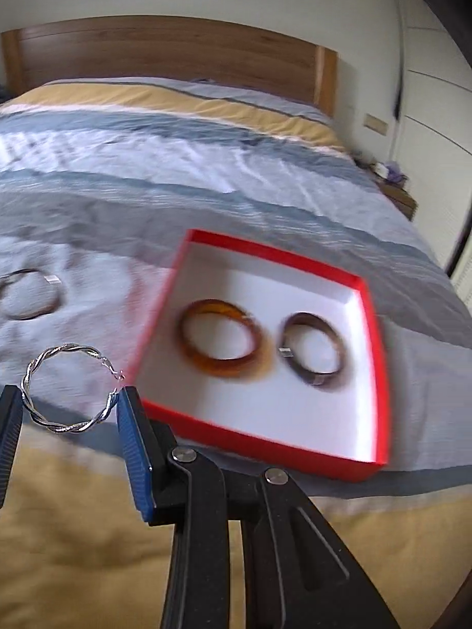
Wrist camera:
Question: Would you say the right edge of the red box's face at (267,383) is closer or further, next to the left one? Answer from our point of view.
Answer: further

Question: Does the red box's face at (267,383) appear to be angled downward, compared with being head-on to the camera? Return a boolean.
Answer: false

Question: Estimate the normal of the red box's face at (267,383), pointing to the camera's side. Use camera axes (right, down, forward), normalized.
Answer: [0.25, -0.67, -0.70]

